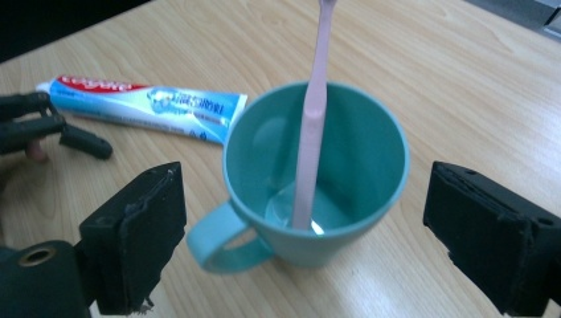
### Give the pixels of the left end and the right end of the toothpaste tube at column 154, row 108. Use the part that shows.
column 37, row 88 and column 243, row 123

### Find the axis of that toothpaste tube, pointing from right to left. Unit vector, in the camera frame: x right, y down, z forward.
x=-0.98, y=-0.18, z=0.07

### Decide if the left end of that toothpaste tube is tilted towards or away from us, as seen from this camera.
away

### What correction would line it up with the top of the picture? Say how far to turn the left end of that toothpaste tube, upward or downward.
turn it down by 10°

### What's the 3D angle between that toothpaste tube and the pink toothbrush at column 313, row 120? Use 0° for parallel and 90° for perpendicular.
87°

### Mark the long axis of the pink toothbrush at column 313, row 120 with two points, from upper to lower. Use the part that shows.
column 328, row 0 and column 299, row 228

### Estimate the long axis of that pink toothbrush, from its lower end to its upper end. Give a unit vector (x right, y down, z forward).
x=0.10, y=-0.97, z=-0.21

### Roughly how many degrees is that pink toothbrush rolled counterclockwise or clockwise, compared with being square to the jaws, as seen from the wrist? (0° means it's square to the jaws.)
CW by 6°

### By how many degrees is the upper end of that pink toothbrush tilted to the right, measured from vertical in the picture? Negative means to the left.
7

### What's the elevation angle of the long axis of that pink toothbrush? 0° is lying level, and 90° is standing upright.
43°

